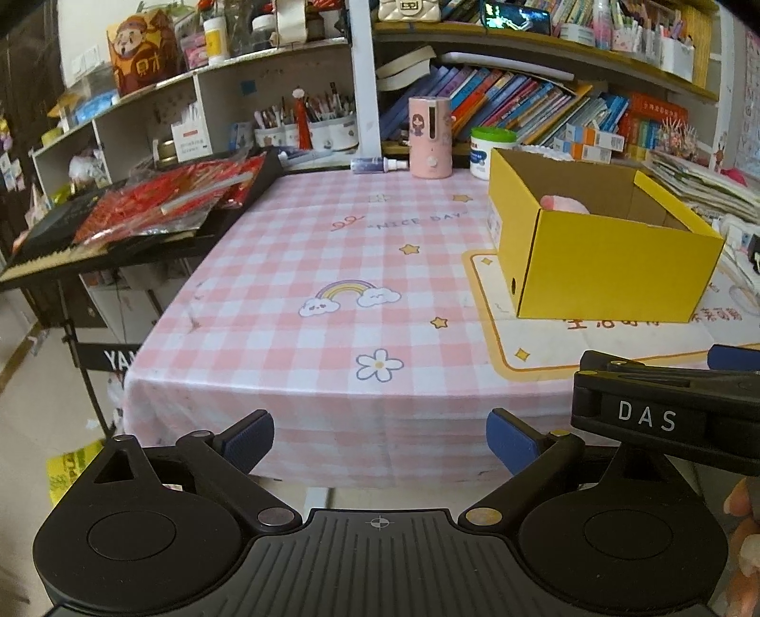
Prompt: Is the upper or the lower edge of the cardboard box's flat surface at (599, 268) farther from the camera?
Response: The lower edge.

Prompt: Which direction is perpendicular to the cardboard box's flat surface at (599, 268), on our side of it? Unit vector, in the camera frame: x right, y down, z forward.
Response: [-0.10, 0.65, -0.76]

